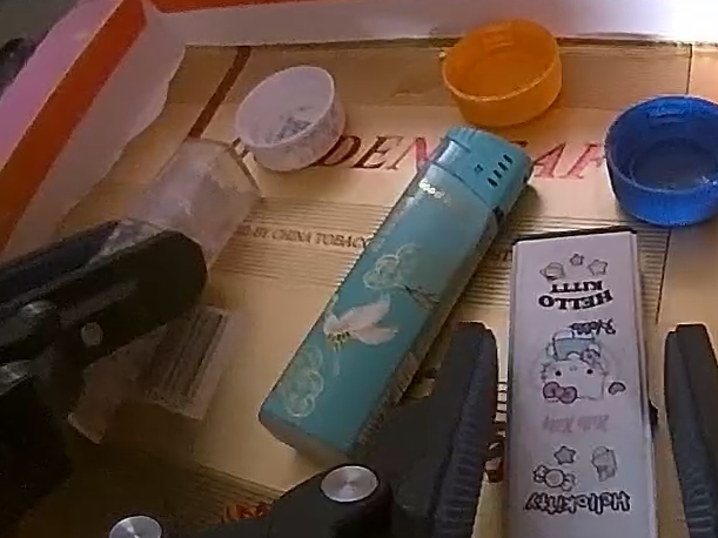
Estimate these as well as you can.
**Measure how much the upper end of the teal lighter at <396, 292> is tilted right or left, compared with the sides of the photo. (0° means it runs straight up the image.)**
32° right

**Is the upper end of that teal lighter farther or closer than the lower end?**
Farther

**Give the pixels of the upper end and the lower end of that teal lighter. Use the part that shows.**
<498, 133> and <298, 452>

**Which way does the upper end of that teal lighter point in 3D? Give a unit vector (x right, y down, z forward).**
x=0.52, y=-0.76, z=0.39

